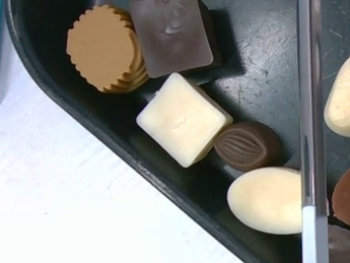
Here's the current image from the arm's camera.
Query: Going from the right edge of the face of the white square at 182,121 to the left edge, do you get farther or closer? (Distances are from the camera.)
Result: Farther.
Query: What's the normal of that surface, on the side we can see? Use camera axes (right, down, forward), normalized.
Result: [-0.48, 0.02, -0.88]
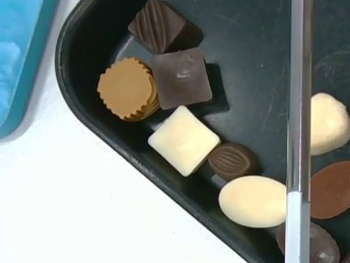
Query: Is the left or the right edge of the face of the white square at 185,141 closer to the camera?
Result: The right edge.
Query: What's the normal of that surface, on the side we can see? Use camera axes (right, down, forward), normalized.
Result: [-0.32, -0.12, -0.94]
